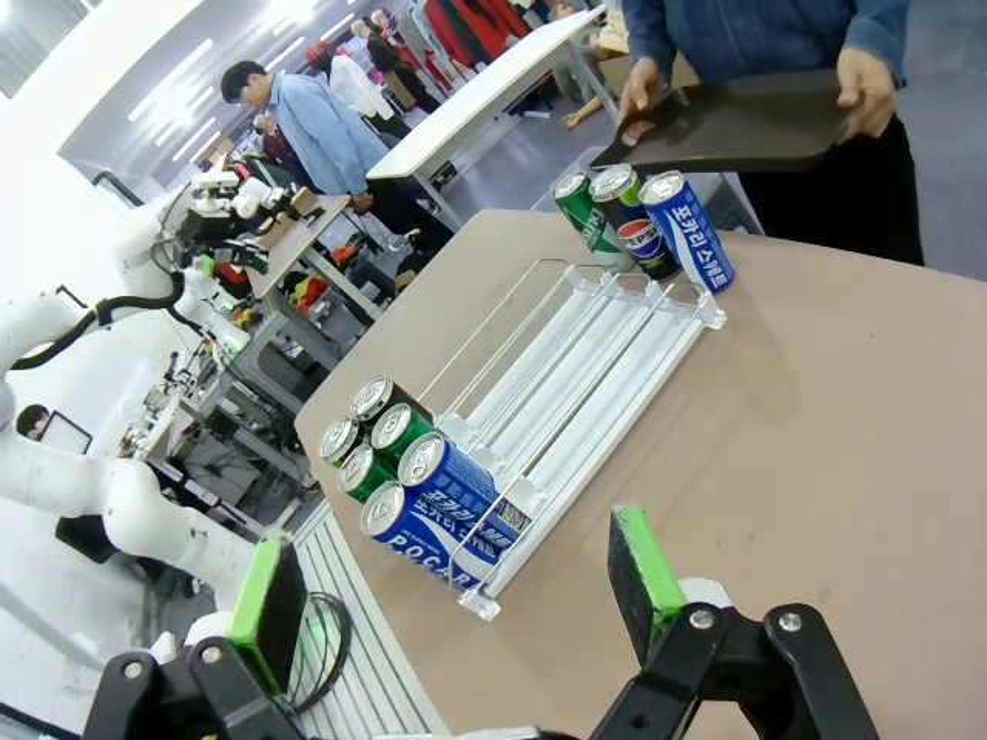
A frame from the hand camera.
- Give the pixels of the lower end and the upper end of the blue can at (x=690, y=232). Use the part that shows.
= (x=724, y=290) and (x=653, y=176)
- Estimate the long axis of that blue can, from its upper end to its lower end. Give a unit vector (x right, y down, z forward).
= x=0.63, y=0.66, z=0.42
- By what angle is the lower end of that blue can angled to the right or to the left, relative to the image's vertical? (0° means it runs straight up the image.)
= to the right by 32°
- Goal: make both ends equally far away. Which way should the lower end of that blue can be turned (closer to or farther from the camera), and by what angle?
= turn it closer to the camera by 27°
